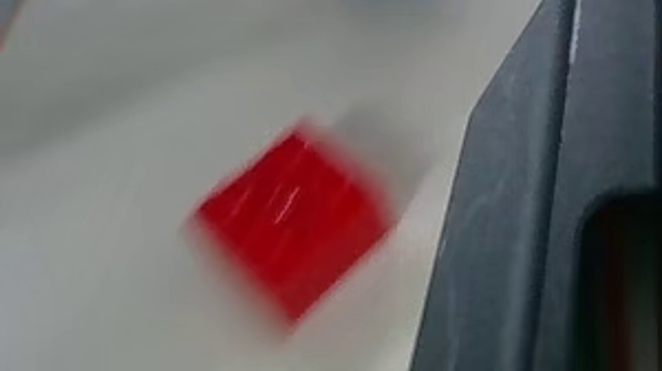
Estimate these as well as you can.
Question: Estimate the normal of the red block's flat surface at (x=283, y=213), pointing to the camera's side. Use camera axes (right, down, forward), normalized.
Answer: x=-0.25, y=-0.38, z=-0.89

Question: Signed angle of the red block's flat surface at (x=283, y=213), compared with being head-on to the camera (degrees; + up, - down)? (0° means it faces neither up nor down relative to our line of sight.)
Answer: 22

